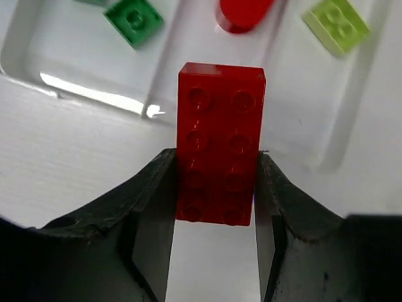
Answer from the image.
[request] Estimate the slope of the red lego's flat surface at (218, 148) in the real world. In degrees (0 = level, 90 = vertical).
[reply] 18 deg
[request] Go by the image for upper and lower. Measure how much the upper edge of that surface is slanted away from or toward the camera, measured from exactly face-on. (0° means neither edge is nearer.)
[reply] 24 deg toward the camera
